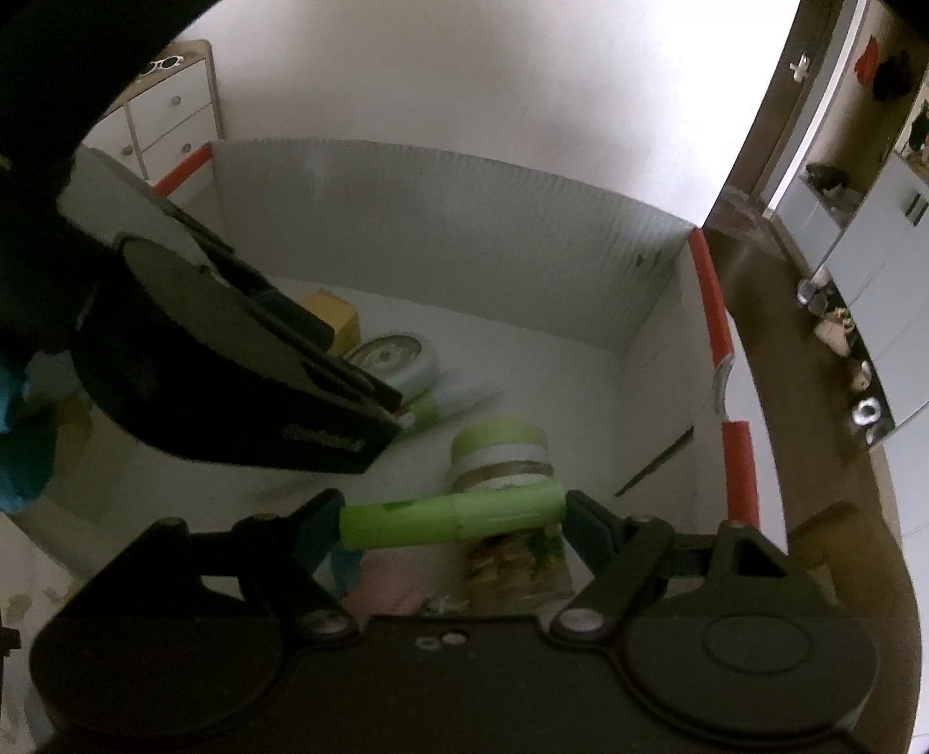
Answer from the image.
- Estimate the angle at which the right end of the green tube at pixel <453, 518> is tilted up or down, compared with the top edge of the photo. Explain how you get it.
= Ends: right <566, 501>; left <340, 529>
Result: 7° up.
